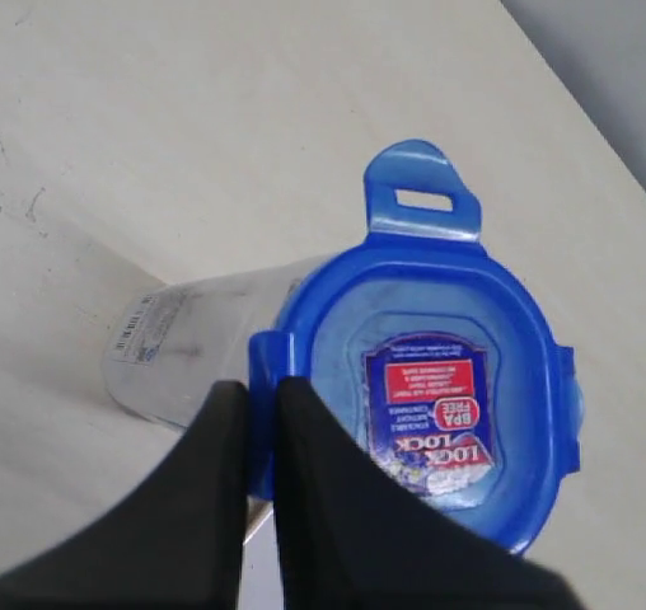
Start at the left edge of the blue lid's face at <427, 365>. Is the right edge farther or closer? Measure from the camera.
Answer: Farther.
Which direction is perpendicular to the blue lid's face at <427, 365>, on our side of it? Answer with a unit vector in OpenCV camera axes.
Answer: x=0.55, y=-0.04, z=-0.83
